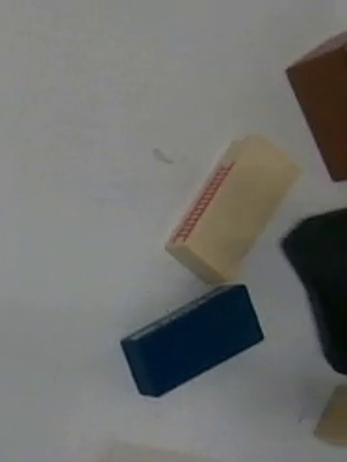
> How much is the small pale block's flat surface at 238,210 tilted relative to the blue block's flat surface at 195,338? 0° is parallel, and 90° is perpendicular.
0°
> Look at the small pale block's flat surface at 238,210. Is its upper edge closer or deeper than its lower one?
Deeper
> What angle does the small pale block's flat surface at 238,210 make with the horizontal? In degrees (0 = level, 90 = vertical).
1°
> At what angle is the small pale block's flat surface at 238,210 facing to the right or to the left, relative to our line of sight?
To the right by 40°
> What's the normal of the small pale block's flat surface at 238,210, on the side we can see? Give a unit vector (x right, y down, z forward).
[0.59, -0.10, -0.80]
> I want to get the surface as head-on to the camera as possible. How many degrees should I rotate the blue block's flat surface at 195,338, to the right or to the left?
Turn it to the left by 38°
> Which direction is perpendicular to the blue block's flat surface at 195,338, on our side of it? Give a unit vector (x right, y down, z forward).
[0.59, -0.10, -0.80]
